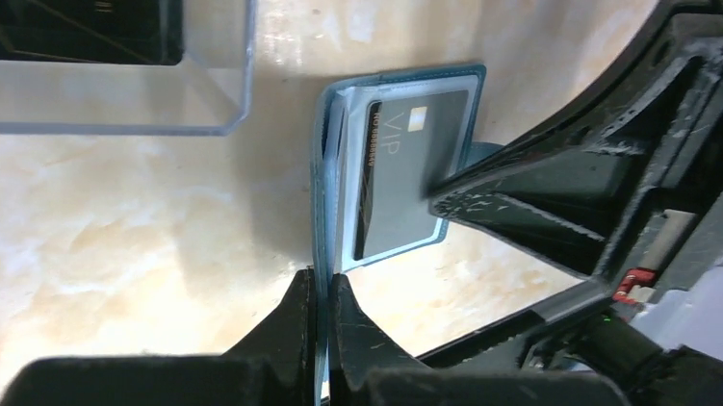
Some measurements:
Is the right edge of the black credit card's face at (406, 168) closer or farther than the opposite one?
farther
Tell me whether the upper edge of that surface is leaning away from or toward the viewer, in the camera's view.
toward
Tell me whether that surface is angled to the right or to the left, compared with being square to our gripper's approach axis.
right
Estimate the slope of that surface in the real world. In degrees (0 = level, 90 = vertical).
1°
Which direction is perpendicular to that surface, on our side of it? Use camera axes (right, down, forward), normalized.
(0.52, 0.48, -0.70)
